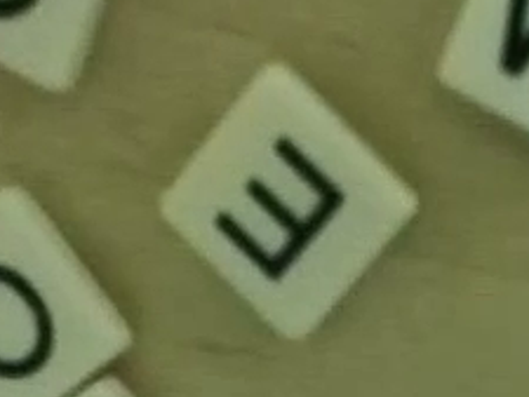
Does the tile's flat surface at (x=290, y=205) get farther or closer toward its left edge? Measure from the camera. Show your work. Normal (right, down, forward): (-0.36, 0.12, -0.92)
Result: Farther
